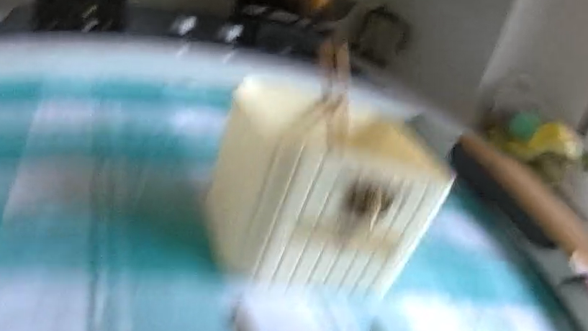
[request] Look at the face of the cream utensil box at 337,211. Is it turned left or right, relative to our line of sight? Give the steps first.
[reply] Normal (right, down, forward): x=0.27, y=0.50, z=-0.83
Result: Right
